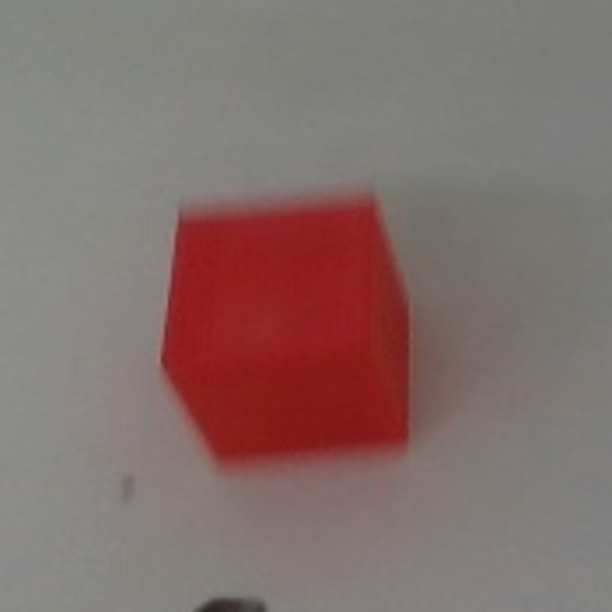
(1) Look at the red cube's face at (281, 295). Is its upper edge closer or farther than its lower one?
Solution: Farther.
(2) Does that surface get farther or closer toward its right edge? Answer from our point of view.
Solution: Closer.
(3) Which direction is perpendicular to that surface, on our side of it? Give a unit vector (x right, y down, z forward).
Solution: (-0.21, -0.61, -0.76)
